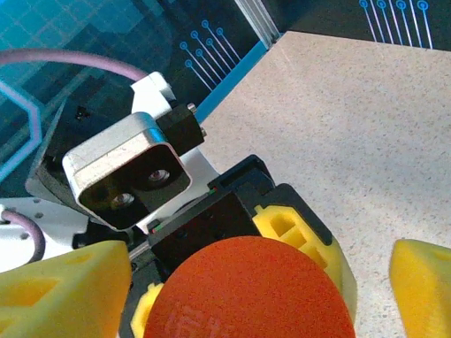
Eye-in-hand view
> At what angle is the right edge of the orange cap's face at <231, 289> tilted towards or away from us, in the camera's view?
Towards us by 7 degrees.
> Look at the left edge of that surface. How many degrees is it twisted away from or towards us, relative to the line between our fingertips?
Away from us by 3 degrees.
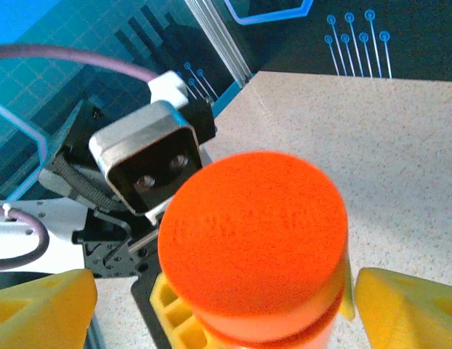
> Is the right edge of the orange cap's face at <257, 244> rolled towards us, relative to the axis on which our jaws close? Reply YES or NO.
YES
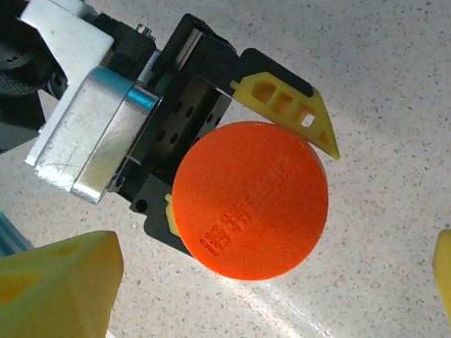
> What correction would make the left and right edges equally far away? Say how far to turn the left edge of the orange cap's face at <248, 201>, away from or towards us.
Turn it towards us by 7 degrees.
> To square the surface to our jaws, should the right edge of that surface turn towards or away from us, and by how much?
Turn it away from us by 3 degrees.
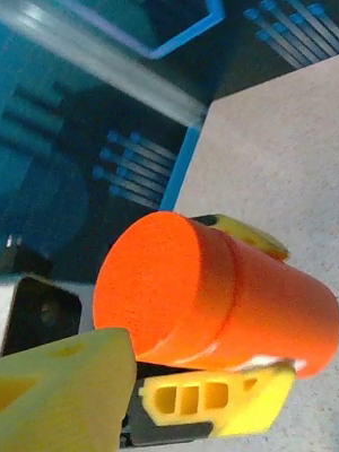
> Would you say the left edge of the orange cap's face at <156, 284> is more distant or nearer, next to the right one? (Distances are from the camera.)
More distant.
